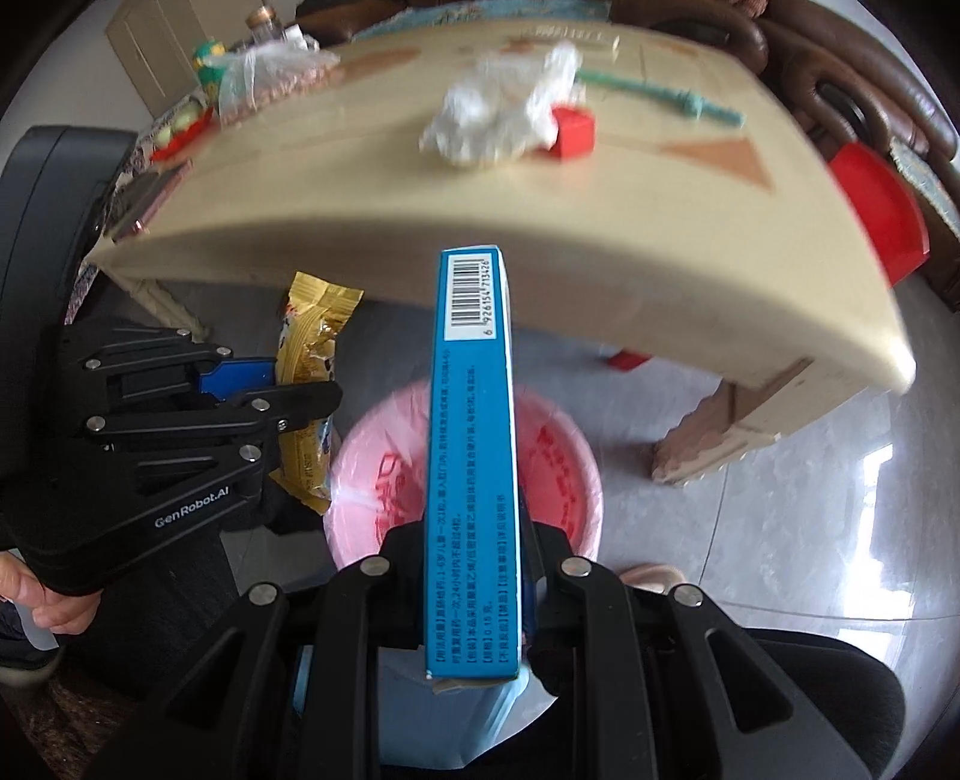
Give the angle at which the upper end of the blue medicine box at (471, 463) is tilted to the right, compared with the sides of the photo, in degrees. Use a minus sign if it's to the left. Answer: 0
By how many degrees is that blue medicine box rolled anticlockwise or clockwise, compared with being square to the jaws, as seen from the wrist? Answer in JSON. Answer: {"direction": "none", "degrees": 0}
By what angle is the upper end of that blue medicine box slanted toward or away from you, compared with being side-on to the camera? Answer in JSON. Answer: {"direction": "away", "degrees": 28}
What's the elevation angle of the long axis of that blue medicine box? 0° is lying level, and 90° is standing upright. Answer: 7 degrees
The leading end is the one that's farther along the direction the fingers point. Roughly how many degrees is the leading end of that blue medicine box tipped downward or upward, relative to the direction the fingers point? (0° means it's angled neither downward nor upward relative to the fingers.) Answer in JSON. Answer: {"direction": "up", "degrees": 47}
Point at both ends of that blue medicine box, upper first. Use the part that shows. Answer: (472, 245) and (472, 679)
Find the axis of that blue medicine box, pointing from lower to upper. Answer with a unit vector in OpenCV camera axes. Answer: (-0.01, -0.86, 0.51)
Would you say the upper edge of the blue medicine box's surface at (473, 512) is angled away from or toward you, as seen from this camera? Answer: away
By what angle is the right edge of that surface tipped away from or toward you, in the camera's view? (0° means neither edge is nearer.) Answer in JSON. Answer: {"direction": "toward", "degrees": 4}
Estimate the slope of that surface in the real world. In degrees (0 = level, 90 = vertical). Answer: 9 degrees
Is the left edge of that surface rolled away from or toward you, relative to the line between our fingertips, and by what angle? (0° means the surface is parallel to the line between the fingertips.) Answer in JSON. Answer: {"direction": "away", "degrees": 3}
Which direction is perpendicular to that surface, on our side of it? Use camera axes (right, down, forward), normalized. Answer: (-0.05, -0.52, -0.85)
